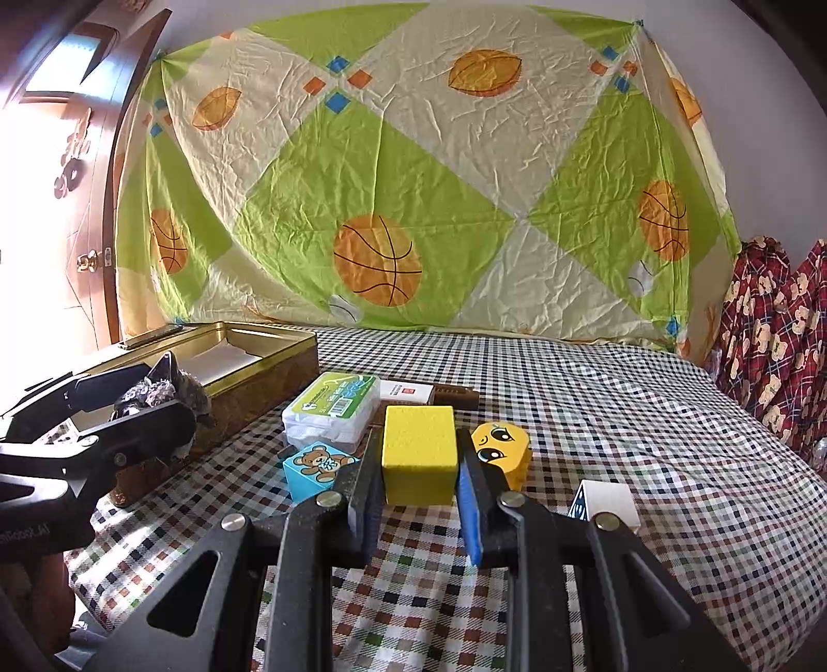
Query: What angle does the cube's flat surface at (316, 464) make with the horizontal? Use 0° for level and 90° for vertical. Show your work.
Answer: Normal (right, down, forward): (0.01, -0.97, -0.25)
Up: (0.03, -0.96, -0.26)
Result: 1 degree
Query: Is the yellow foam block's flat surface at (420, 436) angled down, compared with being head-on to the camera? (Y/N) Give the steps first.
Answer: Normal (right, down, forward): (-0.01, -0.80, -0.61)
Result: N
